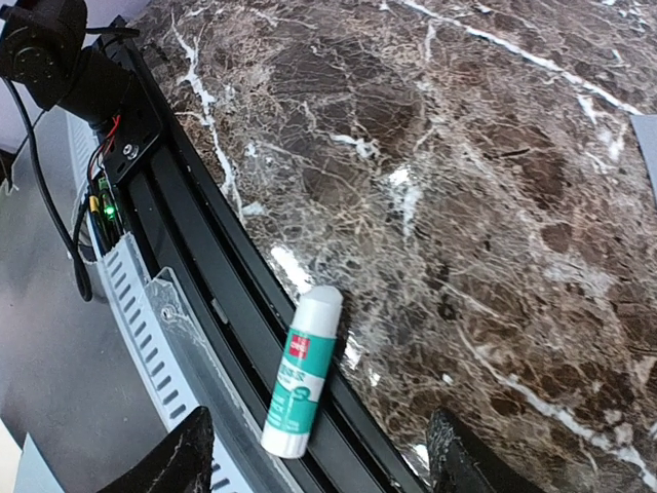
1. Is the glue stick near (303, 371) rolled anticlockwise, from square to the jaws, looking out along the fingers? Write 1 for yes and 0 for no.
0
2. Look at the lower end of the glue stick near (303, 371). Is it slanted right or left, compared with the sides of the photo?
Left
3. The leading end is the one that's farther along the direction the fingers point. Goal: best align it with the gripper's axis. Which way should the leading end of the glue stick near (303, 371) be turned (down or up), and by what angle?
Turn it down by 58°
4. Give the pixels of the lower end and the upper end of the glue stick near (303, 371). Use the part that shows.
(279, 456) and (326, 285)
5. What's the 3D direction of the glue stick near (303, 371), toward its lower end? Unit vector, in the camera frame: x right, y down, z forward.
(-0.25, 0.96, -0.12)
